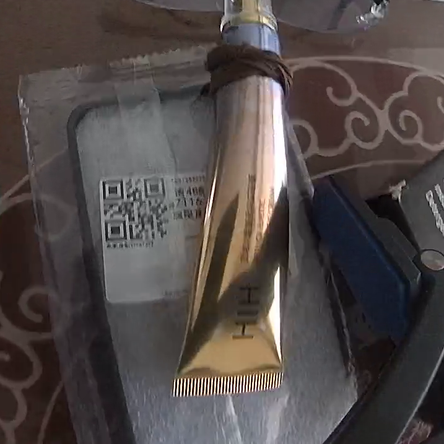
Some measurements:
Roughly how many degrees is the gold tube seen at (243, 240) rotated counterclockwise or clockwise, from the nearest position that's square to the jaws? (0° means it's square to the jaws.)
8° CW.
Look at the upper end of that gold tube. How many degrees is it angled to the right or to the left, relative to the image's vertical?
5° right.
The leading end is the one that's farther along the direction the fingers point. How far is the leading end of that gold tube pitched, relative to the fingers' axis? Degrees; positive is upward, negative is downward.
51
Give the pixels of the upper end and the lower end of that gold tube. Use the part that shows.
(250, 76) and (222, 400)
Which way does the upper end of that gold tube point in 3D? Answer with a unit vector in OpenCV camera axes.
(0.06, -1.00, 0.02)
